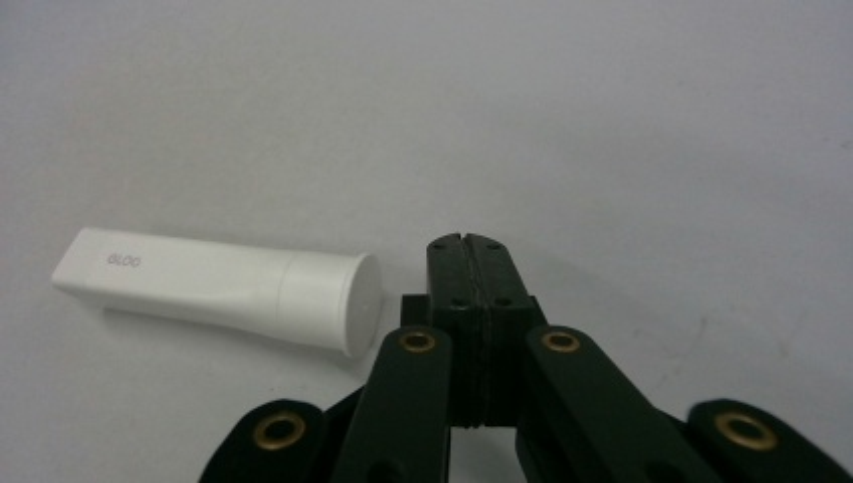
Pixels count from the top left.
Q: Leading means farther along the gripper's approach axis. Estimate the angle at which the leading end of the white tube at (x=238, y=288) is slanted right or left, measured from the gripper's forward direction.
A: 73 deg left
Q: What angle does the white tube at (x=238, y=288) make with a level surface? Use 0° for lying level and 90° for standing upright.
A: 4 deg
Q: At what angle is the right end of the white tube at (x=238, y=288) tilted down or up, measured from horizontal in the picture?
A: 9 deg down
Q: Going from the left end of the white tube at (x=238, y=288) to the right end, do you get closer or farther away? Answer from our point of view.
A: closer
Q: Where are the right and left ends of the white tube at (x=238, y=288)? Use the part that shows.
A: (x=380, y=310) and (x=56, y=260)
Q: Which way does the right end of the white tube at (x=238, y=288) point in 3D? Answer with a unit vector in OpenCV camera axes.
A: [0.96, 0.10, -0.26]
